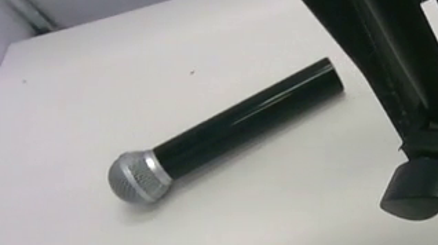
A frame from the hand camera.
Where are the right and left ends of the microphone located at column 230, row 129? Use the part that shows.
column 336, row 73 and column 113, row 191

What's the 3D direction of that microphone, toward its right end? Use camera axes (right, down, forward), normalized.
x=0.86, y=-0.50, z=-0.10

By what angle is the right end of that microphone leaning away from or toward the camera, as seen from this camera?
Toward the camera by 5°

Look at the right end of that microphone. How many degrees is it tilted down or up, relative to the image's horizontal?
Up by 28°

